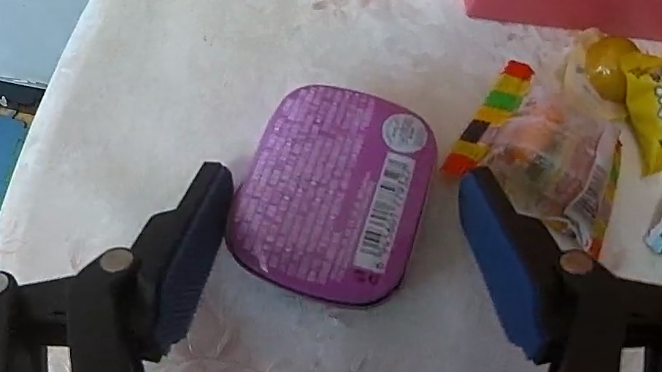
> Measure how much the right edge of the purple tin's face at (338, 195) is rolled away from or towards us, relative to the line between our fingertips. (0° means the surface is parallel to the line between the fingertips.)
3 deg away
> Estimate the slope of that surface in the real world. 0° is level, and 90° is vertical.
1 deg
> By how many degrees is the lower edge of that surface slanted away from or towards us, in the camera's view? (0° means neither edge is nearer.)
17 deg towards
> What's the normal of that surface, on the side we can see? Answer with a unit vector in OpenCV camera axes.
[0.05, -0.30, -0.95]
